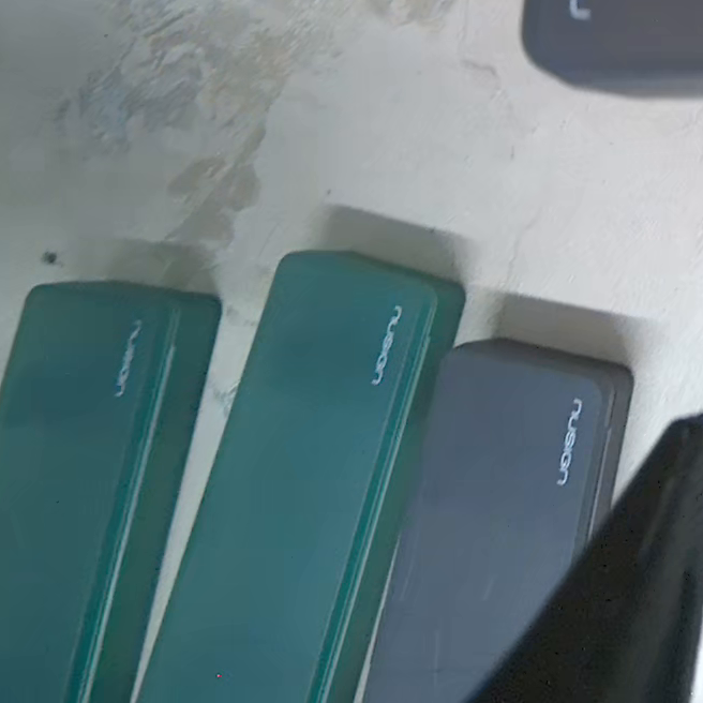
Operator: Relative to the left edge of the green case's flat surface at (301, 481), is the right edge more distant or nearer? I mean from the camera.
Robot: Nearer.
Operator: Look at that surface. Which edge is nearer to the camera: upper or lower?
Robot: Upper.
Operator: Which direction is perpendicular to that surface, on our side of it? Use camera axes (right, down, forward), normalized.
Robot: x=-0.65, y=0.09, z=-0.75
